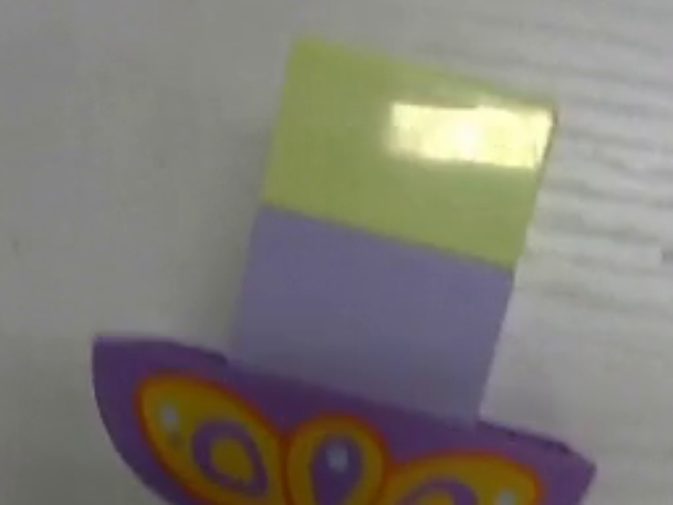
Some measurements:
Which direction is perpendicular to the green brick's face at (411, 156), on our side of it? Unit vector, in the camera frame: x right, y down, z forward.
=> (-0.07, -0.10, -0.99)
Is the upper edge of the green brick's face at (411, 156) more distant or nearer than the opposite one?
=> More distant.
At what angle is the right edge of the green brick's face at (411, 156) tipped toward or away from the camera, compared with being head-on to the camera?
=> 0 deg.
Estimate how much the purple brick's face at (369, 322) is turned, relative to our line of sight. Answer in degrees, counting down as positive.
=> -1
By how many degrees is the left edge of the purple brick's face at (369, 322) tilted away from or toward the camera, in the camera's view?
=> 2 deg away.
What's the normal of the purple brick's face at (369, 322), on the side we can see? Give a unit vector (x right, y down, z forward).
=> (-0.07, -0.09, -0.99)
